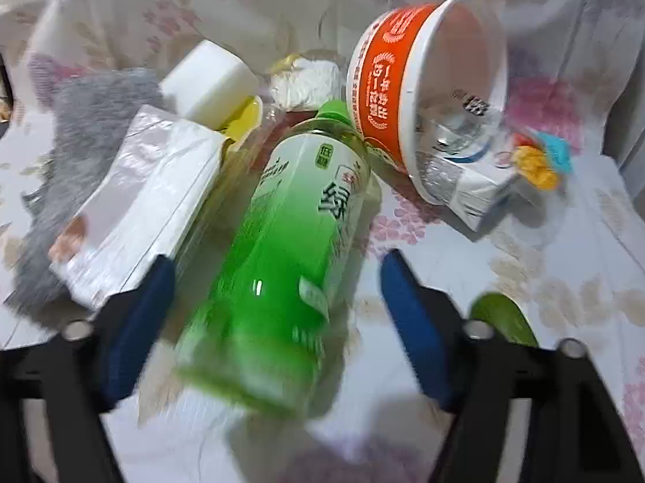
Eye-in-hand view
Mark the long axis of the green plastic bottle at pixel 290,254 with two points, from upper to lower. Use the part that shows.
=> 343,102 and 233,403
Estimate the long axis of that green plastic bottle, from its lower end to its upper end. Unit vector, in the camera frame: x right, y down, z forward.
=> (0.25, -0.81, 0.53)
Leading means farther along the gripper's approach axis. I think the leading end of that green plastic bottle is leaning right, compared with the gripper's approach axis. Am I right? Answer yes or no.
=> Yes
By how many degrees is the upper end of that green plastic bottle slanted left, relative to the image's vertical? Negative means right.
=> -20
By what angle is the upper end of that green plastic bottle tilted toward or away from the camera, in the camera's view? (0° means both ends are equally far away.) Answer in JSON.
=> {"direction": "away", "degrees": 35}
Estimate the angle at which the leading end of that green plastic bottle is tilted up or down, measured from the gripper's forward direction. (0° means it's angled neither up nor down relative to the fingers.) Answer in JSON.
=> {"direction": "up", "degrees": 33}
